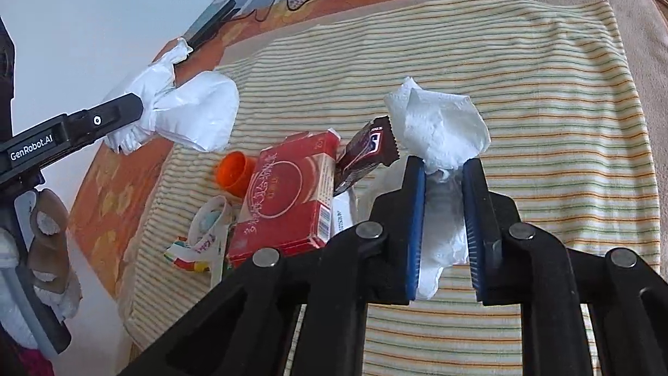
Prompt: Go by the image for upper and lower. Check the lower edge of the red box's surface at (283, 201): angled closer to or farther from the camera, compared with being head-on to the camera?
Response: closer

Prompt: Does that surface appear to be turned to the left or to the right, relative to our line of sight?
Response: left

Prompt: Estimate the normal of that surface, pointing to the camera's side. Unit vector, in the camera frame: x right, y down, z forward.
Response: (-0.46, -0.68, -0.57)

